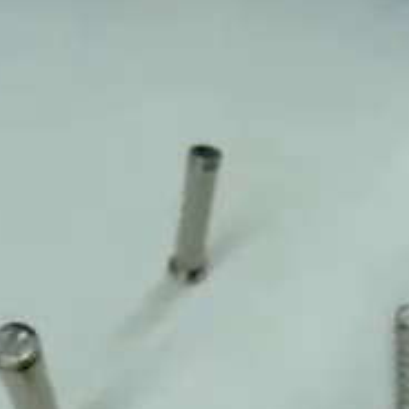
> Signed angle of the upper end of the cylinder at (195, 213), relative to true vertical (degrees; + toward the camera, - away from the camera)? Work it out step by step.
Ends: upper (205, 145); lower (186, 281)
Axis, lower to upper (right, down, forward): [0.12, -0.79, -0.60]
Up: [0.14, -0.79, -0.60]
Result: 0
